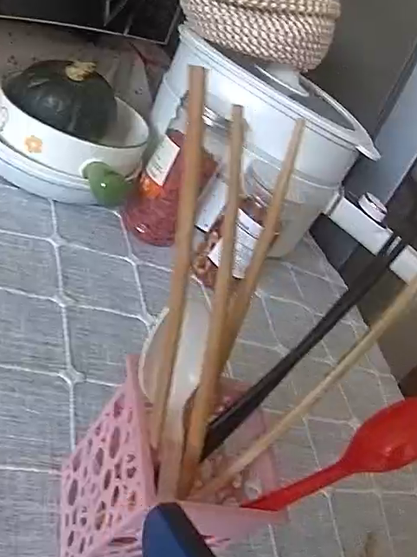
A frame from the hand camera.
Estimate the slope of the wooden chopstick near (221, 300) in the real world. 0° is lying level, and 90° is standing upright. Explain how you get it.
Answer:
Ends: upper (237, 104); lower (182, 495)
Axis, lower to upper (right, down, forward): [0.13, -0.93, -0.35]
Up: [0.50, -0.71, -0.50]
Result: 64°
